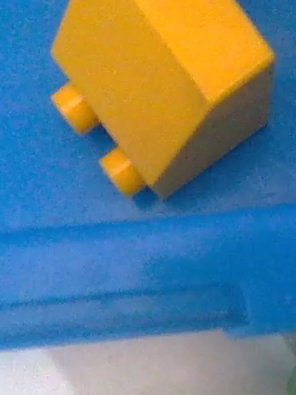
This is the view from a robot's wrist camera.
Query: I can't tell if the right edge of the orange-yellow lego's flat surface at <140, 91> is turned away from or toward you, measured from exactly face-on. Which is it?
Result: Toward.
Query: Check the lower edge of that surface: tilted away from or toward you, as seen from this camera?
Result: Away.
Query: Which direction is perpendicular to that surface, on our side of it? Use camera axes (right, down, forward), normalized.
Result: (-0.65, 0.37, -0.67)
